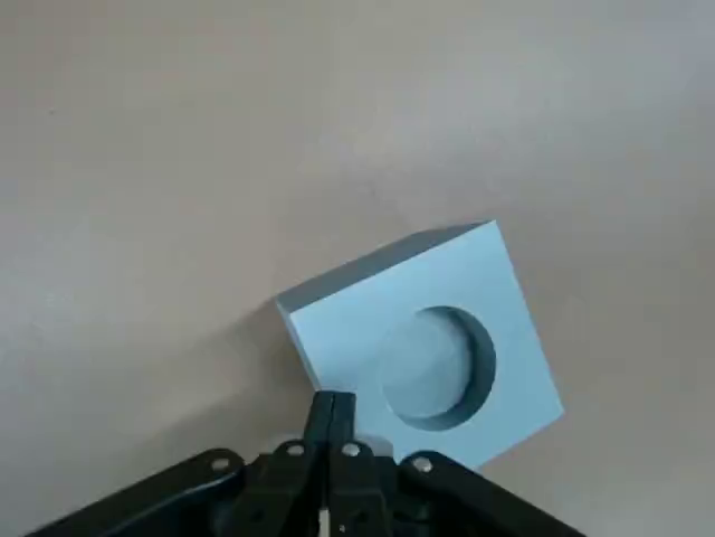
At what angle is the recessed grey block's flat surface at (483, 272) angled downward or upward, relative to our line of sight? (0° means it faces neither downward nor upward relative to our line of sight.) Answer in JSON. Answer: {"direction": "down", "degrees": 3}
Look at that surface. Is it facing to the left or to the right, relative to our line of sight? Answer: right
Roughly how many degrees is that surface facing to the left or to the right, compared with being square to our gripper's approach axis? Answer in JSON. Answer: {"direction": "right", "degrees": 14}
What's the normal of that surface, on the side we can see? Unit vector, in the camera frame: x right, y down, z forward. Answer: x=0.23, y=0.04, z=-0.97
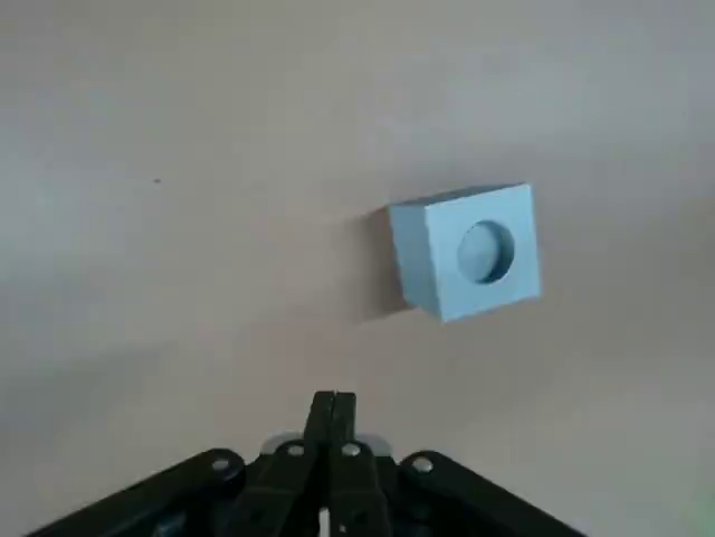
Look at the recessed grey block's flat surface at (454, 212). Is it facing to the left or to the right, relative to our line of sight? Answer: right
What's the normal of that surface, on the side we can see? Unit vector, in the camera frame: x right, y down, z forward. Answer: x=0.24, y=0.16, z=-0.96
